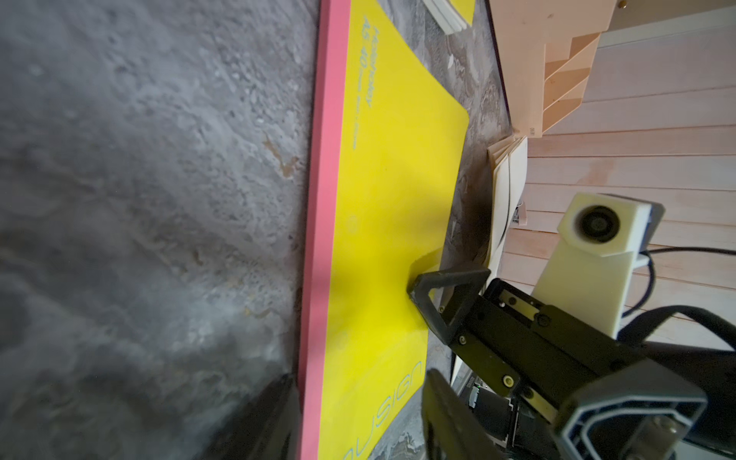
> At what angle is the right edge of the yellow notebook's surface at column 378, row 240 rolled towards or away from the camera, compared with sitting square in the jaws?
Away by 54 degrees.
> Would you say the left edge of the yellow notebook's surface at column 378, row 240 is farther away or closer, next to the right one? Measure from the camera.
Closer.
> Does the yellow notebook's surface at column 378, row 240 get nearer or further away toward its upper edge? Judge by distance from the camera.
Nearer.
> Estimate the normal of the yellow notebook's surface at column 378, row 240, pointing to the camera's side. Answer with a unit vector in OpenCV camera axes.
(0.82, 0.14, -0.56)
